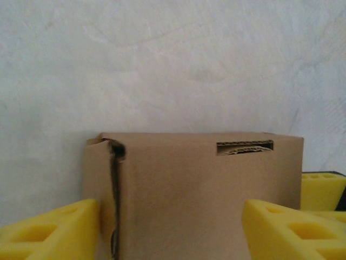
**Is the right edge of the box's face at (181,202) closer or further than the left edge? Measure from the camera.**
further

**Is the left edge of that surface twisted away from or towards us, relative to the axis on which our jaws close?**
towards

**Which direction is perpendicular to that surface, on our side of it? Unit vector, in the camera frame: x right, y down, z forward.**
x=0.60, y=0.04, z=-0.80

